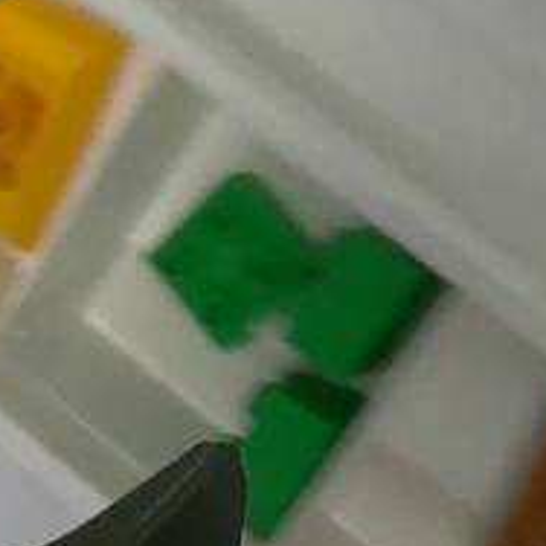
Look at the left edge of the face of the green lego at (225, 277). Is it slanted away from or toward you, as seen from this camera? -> away
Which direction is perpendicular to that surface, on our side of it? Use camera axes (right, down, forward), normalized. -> (-0.29, -0.01, -0.96)
